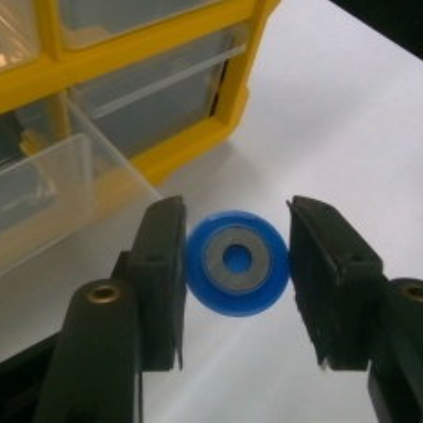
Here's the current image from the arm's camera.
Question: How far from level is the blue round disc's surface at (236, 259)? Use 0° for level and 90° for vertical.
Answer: 37 deg.

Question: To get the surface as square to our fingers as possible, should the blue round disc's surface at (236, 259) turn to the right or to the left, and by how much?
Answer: Turn it left by 3 deg.

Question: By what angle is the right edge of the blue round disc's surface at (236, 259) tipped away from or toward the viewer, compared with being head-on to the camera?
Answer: Away by 9 deg.

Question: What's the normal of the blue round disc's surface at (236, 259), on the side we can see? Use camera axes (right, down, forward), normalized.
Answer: x=0.09, y=0.06, z=-0.99

